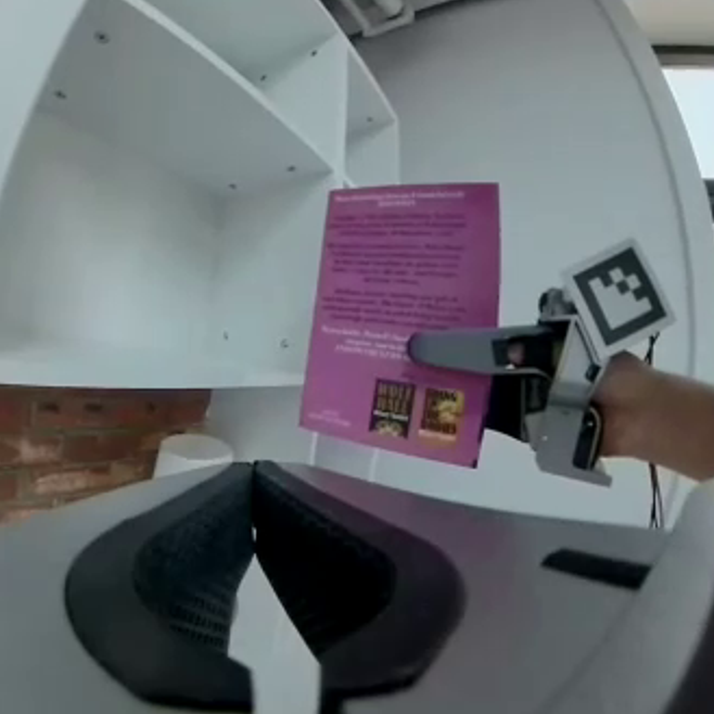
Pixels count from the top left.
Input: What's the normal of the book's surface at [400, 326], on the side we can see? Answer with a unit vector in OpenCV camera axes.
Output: x=-0.23, y=-0.05, z=-0.97
